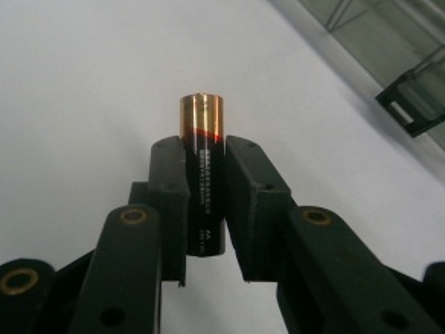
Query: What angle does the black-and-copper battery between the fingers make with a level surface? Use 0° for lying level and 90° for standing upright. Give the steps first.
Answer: Ends: upper x=204, y=93; lower x=207, y=255
Axis, lower to upper (right, down, forward): (-0.02, -1.00, 0.05)
Up: (0.12, -0.26, -0.96)
Result: 12°
